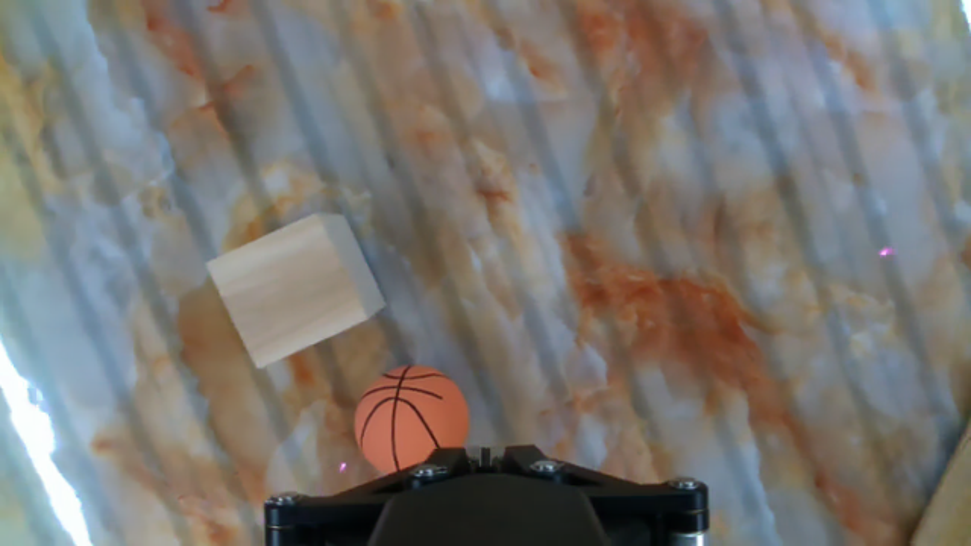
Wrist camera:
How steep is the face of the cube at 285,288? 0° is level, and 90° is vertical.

2°

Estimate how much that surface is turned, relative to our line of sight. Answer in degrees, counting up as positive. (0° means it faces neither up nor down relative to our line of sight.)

-7

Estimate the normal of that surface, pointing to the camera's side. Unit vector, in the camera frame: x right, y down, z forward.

(-0.06, 0.09, -0.99)

